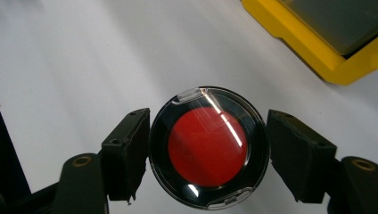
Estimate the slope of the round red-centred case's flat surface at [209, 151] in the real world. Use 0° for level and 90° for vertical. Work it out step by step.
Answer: Normal (right, down, forward): [0.01, -0.19, -0.98]
Up: [-0.09, -0.28, -0.96]
Result: 8°.
